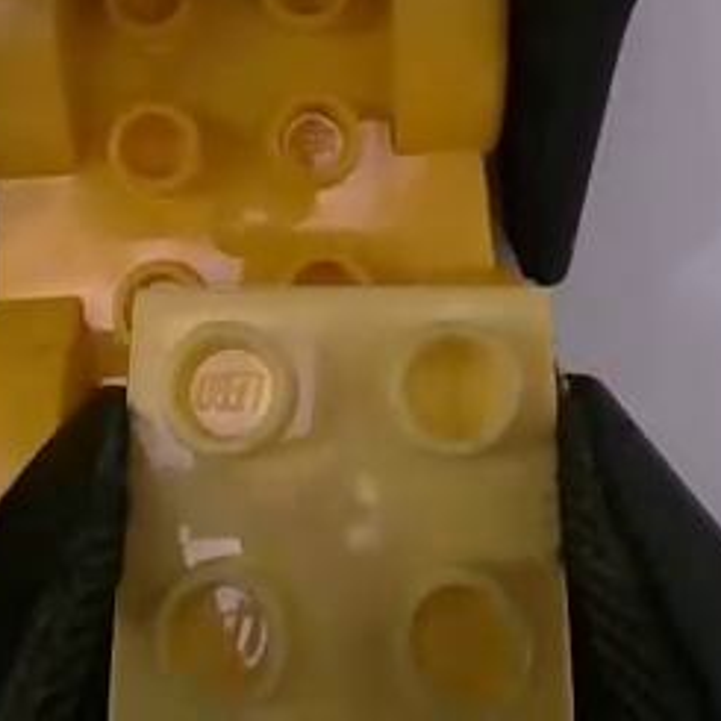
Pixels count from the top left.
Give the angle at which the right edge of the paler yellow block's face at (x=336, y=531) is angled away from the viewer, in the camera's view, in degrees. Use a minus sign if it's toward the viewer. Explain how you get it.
Normal (right, down, forward): x=0.03, y=0.00, z=-1.00
Result: 1
